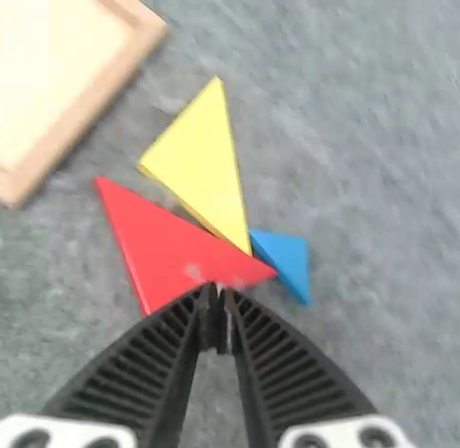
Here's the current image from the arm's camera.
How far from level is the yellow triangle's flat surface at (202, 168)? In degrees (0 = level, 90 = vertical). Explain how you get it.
Normal (right, down, forward): [0.37, -0.27, -0.89]
Up: [0.38, -0.26, -0.89]
Result: 1°
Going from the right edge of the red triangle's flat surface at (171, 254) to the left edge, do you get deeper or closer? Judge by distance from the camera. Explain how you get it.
Normal (right, down, forward): [0.38, -0.26, -0.89]
Result: closer
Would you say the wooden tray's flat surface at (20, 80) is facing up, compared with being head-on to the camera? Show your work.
Normal (right, down, forward): [0.37, -0.27, -0.89]
Result: yes
